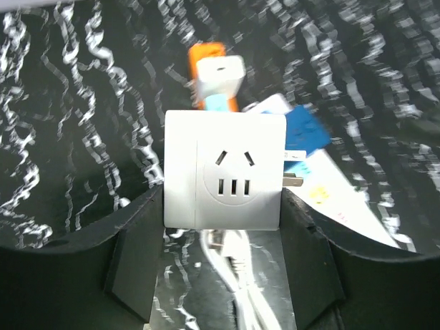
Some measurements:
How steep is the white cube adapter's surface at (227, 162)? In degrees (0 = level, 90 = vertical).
22°

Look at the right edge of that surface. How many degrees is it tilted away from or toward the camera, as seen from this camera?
0°

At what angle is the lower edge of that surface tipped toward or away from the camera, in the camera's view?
5° away from the camera

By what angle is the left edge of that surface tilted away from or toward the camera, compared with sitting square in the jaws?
0°

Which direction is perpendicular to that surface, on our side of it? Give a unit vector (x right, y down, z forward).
(-0.02, 0.10, -0.99)

